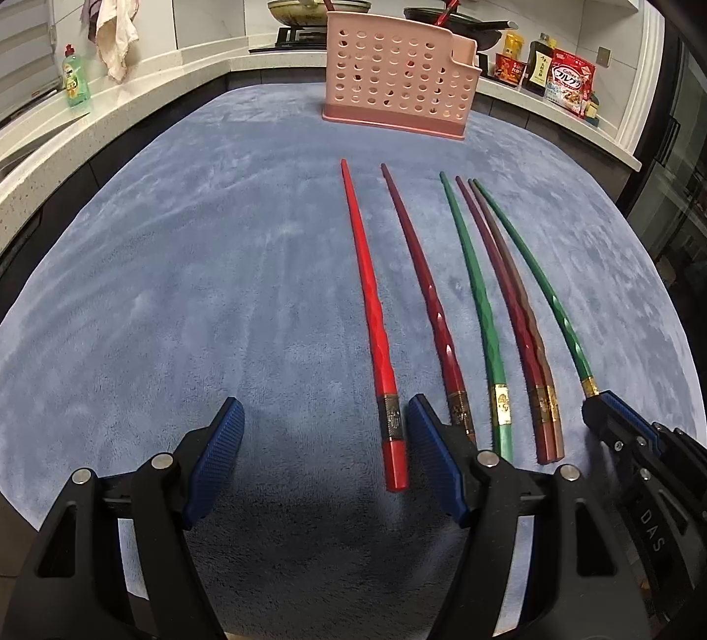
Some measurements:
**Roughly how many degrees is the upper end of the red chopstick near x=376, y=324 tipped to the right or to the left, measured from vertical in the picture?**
10° left

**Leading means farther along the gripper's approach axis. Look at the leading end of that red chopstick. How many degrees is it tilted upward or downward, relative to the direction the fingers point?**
41° up

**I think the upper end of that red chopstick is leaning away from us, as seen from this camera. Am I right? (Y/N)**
Y

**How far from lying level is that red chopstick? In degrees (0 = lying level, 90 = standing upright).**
0°

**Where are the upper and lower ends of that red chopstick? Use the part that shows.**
x=342, y=159 and x=398, y=491

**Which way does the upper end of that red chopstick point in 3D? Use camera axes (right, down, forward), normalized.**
(-0.10, -0.83, 0.55)

